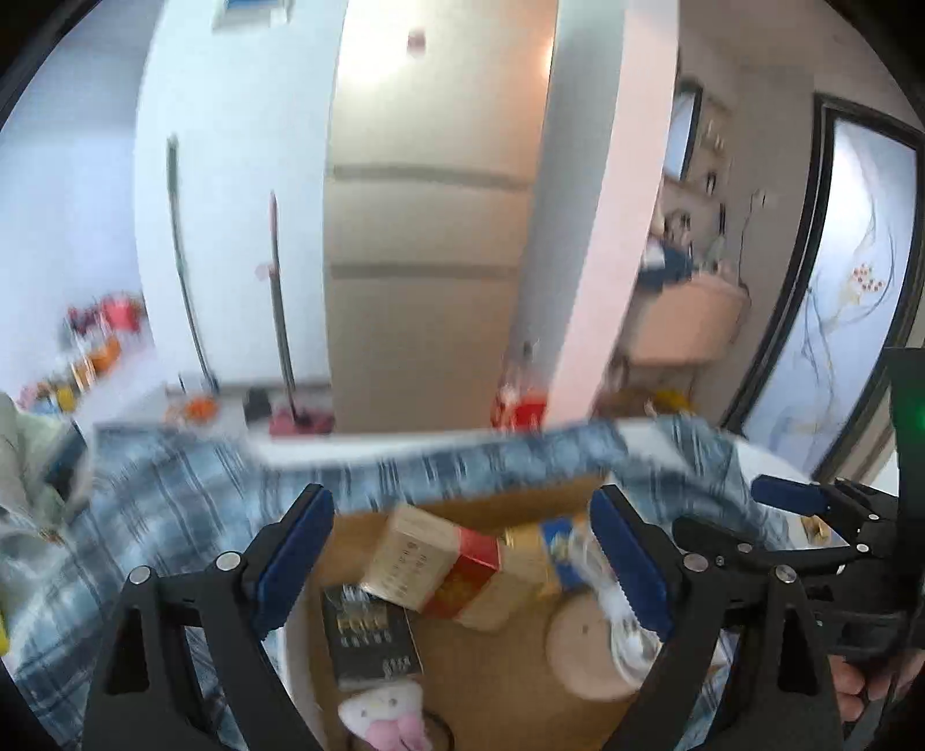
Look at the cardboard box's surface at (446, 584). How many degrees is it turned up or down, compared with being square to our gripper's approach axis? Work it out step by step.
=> Normal (right, down, forward): [-0.04, 0.32, -0.95]
Fingers: [-0.01, -0.23, 0.97]
Result: down by 6°
